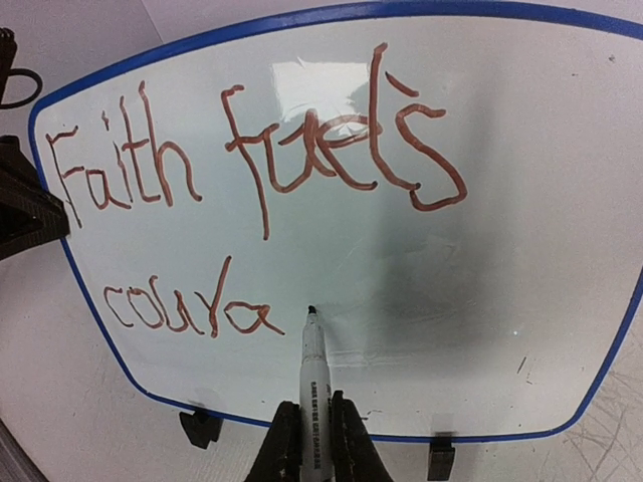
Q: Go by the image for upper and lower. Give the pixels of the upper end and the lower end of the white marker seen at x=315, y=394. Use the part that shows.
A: x=313, y=306 and x=317, y=481
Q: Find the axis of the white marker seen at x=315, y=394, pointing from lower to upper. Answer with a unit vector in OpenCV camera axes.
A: x=-0.04, y=-0.37, z=0.93
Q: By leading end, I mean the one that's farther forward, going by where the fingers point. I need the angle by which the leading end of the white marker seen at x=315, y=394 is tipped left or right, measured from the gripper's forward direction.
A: left by 1 deg
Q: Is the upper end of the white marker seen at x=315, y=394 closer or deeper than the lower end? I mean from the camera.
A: deeper
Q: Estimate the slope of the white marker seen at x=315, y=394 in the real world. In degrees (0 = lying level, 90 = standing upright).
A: 35 deg
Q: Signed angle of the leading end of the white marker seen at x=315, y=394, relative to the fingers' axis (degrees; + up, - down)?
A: -5
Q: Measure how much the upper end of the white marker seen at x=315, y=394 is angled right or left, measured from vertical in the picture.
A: left by 1 deg
